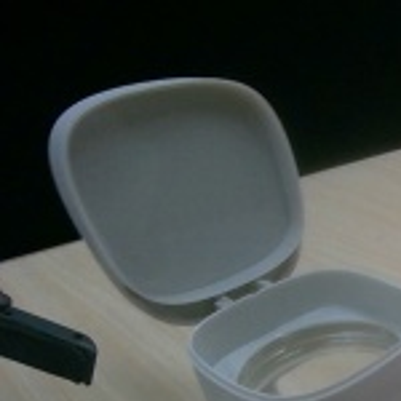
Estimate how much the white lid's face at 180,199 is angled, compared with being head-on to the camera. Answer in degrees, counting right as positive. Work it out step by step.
Normal (right, down, forward): x=0.50, y=0.17, z=-0.85
Result: 29

